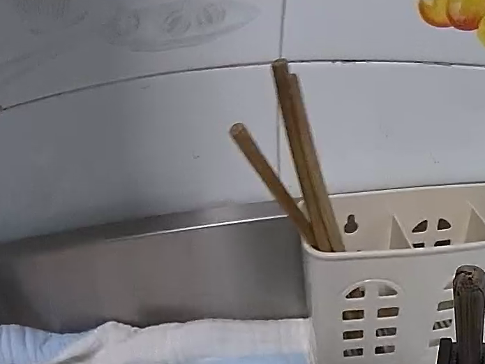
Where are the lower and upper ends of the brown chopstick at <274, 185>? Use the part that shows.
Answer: <318, 245> and <234, 124>
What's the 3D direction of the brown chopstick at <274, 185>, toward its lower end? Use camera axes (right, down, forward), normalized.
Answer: (0.51, 0.63, 0.58)
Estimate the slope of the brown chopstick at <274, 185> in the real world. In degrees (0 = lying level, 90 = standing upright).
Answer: 61°
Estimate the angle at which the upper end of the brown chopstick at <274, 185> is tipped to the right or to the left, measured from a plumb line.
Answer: To the left by 25°
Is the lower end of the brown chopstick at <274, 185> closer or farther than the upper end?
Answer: Farther
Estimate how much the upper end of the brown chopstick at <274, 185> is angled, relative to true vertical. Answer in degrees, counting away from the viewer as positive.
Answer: -17
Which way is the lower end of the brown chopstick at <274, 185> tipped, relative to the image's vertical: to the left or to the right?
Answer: To the right
